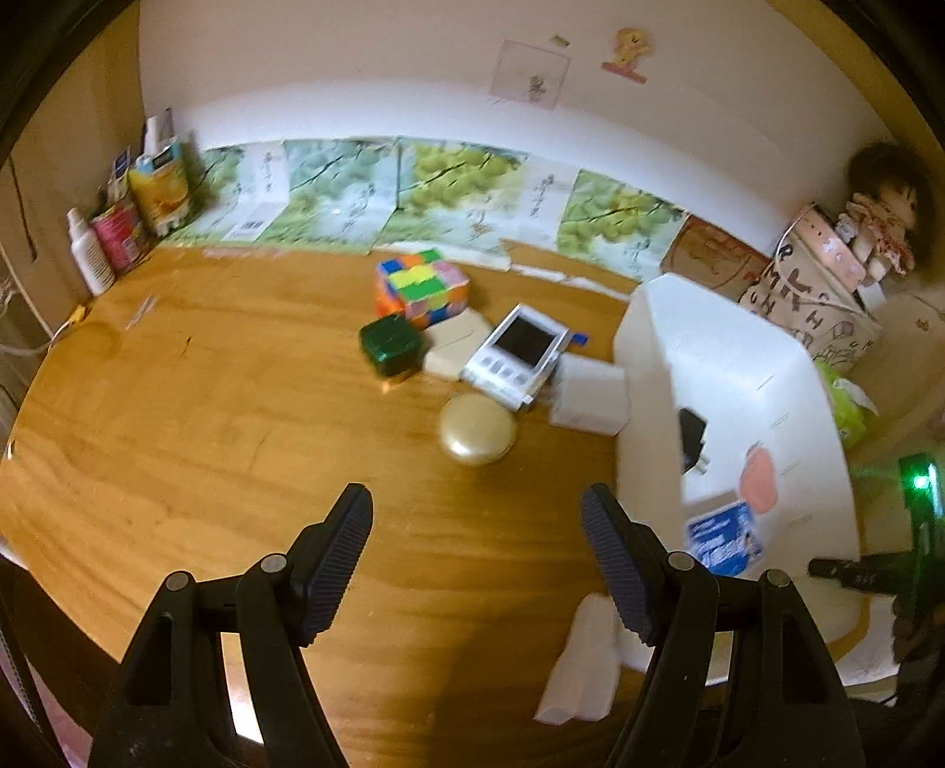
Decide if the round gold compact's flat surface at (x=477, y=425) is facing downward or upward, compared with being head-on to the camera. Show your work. Normal (right, down, forward): [0.18, -0.55, -0.81]
Result: Up.
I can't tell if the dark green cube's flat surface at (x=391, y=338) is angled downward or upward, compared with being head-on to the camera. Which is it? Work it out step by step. Normal (right, down, forward): [0.15, -0.52, -0.84]
Result: Up.
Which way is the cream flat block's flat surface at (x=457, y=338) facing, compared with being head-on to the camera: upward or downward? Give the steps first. Normal (right, down, forward): [0.17, -0.51, -0.85]
Result: Up.
